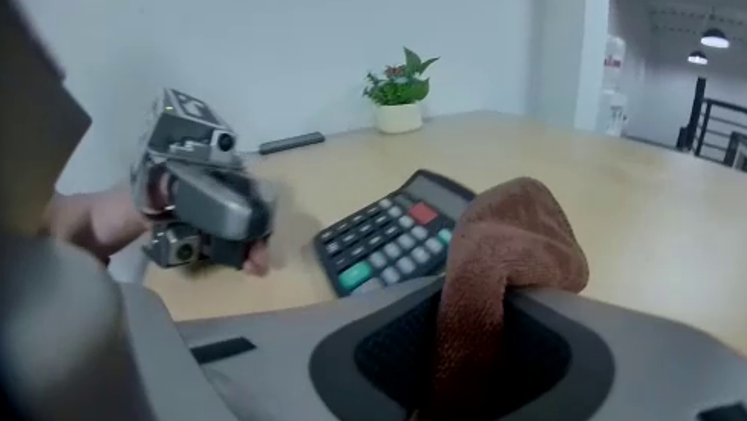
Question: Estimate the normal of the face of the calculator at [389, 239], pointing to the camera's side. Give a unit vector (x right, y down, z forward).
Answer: (-0.29, -0.75, -0.60)

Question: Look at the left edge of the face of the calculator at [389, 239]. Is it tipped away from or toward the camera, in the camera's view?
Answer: Away from the camera

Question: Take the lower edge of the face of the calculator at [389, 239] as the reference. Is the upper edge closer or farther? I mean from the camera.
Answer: Farther

